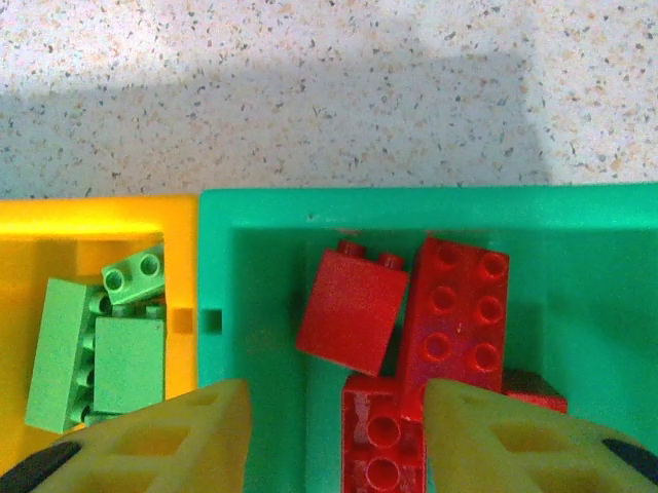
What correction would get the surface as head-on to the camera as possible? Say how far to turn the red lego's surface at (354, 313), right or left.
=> Turn it right by 8 degrees.
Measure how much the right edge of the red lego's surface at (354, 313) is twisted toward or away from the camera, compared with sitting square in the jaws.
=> Toward the camera by 11 degrees.
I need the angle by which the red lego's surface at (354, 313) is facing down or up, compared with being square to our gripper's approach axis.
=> Up by 25 degrees.
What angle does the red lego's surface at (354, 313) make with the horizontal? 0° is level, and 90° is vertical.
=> 2 degrees.
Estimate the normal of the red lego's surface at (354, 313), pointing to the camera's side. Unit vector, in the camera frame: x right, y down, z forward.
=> (-0.20, 0.01, -0.98)
